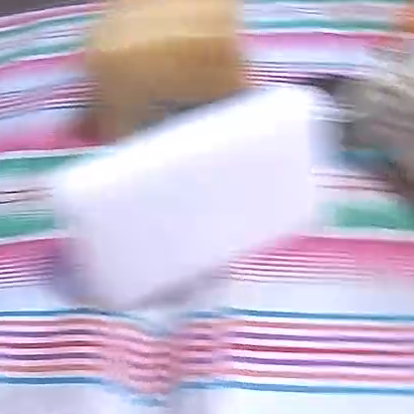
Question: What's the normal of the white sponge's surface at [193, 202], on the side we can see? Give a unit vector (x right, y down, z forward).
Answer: (0.36, 0.54, -0.76)

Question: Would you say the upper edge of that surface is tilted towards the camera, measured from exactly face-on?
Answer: yes

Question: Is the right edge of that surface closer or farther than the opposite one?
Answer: farther

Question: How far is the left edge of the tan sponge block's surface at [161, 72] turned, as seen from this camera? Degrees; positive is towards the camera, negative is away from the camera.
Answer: 6

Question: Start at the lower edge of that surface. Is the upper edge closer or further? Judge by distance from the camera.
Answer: closer

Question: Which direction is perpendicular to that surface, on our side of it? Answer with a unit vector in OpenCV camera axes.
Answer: (0.14, 0.60, -0.78)

